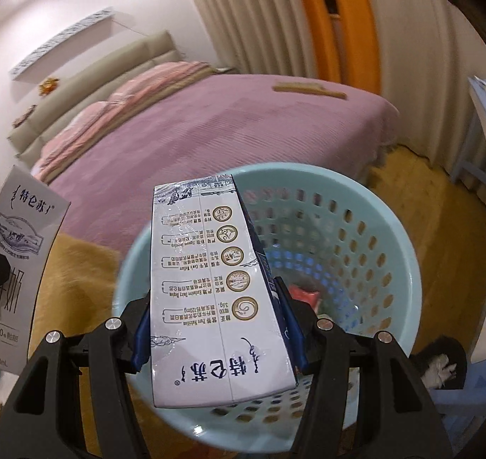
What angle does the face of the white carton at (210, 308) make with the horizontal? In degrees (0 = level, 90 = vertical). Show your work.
Normal (right, down, forward): x=0.01, y=-0.63, z=-0.78
Up: x=-0.23, y=-0.59, z=-0.77
Result: 14 deg

